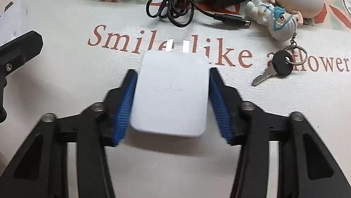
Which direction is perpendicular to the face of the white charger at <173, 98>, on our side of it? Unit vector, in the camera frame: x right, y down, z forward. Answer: x=-0.01, y=-0.22, z=-0.98
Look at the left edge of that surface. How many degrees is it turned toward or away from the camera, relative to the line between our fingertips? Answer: away from the camera by 2°
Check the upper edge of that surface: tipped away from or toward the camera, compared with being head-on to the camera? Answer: away from the camera
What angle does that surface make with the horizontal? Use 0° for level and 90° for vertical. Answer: 2°
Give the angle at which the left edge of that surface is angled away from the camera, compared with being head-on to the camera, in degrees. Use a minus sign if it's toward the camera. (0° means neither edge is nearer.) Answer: 1
